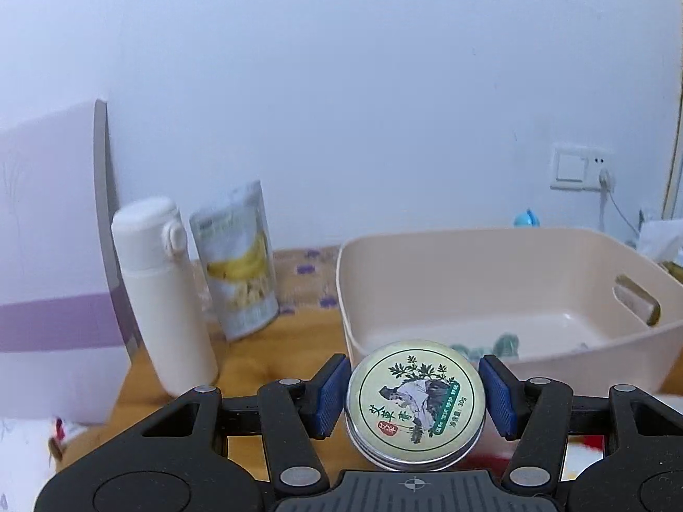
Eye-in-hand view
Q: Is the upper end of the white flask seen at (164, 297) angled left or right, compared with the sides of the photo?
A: Left
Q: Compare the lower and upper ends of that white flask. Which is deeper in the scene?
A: Lower
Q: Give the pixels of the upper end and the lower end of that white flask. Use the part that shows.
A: (143, 199) and (195, 391)
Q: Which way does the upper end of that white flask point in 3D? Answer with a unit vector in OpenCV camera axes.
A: x=-0.03, y=-0.91, z=-0.42
